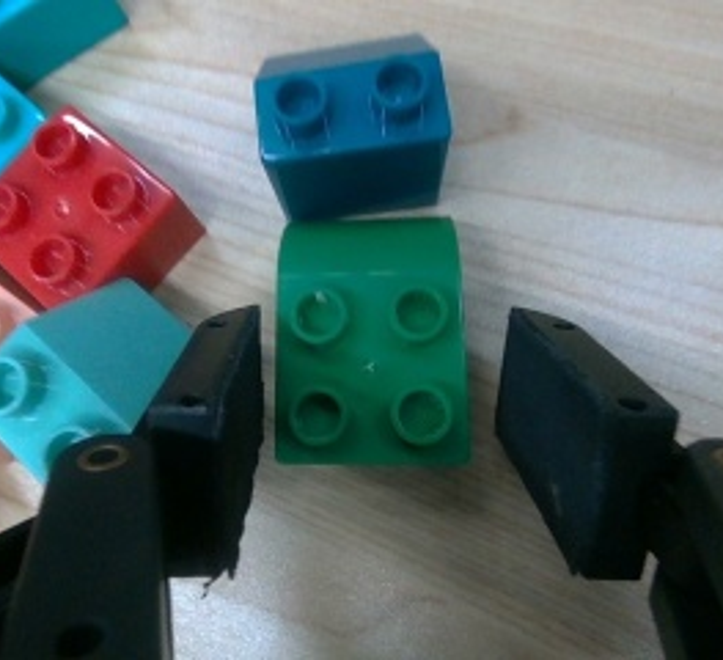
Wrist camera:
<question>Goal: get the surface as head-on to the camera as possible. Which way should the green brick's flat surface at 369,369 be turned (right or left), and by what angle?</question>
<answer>Turn it 4° right</answer>
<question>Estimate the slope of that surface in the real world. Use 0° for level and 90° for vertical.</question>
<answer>8°</answer>
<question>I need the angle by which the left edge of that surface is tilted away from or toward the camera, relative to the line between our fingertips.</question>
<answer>9° away</answer>
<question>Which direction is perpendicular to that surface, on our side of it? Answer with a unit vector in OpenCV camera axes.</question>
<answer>x=-0.08, y=-0.05, z=-1.00</answer>
